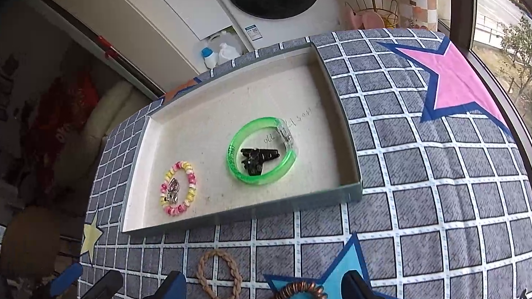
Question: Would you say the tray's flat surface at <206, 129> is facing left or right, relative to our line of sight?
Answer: left

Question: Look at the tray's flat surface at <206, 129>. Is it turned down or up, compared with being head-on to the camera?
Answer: up

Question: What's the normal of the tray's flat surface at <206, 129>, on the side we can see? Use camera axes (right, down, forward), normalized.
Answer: (-0.40, -0.52, -0.76)

